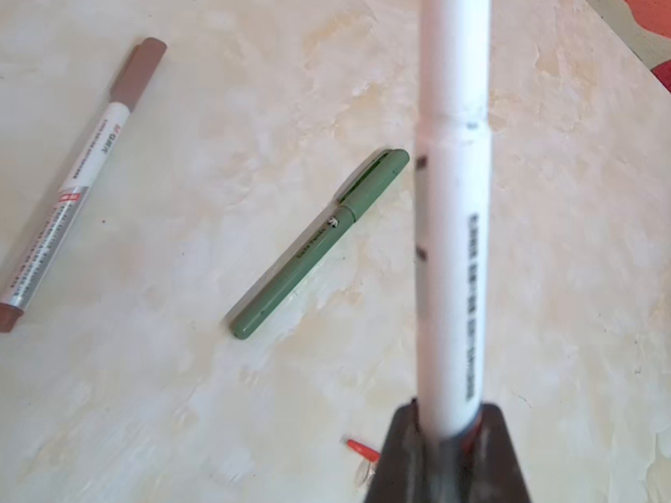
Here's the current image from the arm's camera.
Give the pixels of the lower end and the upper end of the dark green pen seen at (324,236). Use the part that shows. (235,336) and (403,148)
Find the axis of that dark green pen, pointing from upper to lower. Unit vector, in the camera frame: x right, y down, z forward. x=-0.60, y=0.65, z=-0.46
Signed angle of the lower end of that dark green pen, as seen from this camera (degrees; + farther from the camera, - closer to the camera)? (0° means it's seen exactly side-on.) -29
